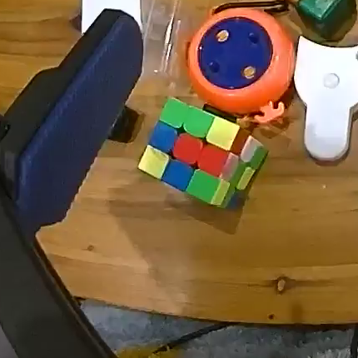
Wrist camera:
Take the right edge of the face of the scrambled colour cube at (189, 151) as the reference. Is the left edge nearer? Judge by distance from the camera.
nope
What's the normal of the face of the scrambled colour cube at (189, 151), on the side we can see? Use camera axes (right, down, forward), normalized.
x=-0.41, y=-0.10, z=-0.91
